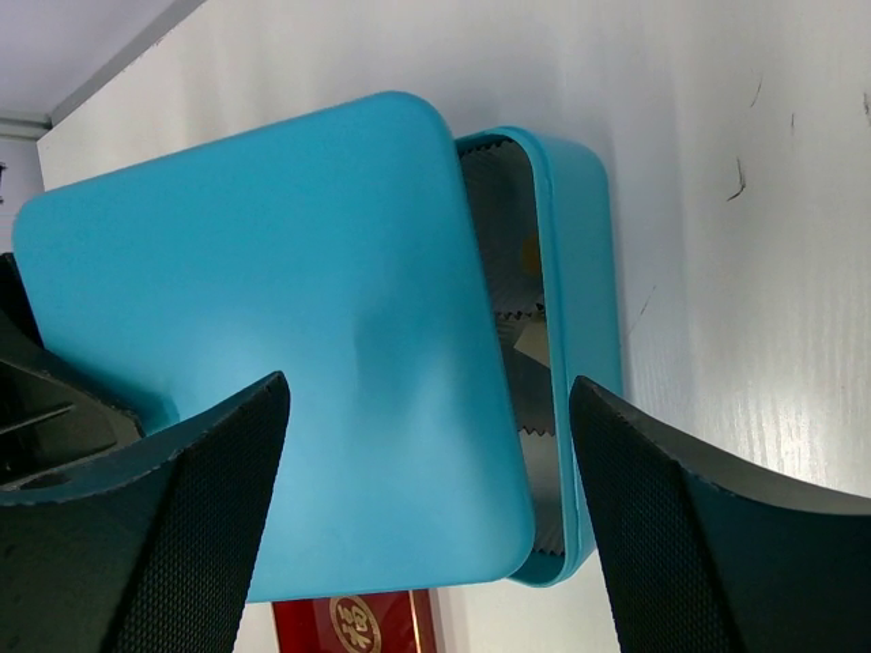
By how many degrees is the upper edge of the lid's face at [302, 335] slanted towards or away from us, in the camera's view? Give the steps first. Normal (right, down, forward): [-0.18, 0.14, -0.97]
Result: 10° towards
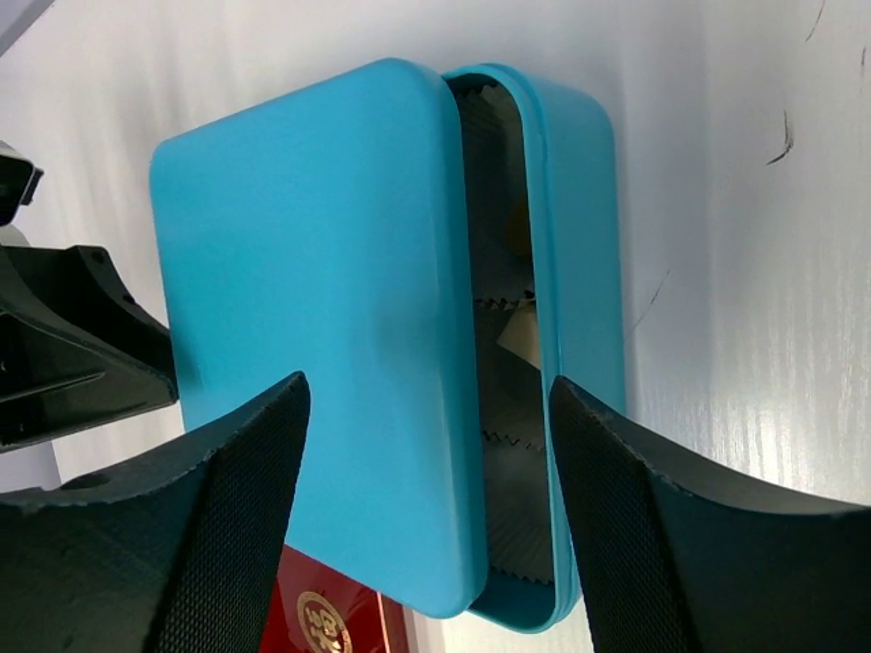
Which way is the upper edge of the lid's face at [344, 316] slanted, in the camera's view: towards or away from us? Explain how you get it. Normal (right, down, forward): [-0.61, 0.17, -0.77]
Result: towards
